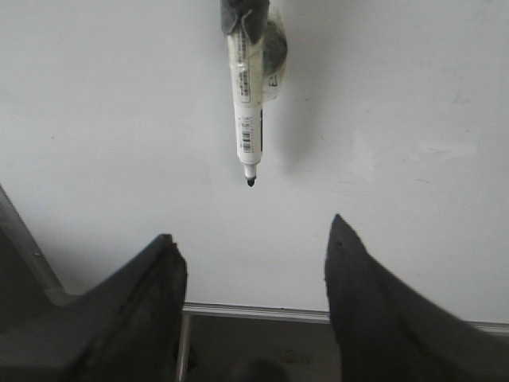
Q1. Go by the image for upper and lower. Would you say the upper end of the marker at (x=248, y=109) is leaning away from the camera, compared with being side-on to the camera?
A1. No

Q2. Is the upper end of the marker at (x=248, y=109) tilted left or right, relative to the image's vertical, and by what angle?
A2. 2° left

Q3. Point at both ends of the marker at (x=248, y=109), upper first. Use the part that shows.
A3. (x=245, y=25) and (x=251, y=186)

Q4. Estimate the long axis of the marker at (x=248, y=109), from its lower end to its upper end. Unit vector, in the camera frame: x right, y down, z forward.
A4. (-0.01, -0.56, -0.83)

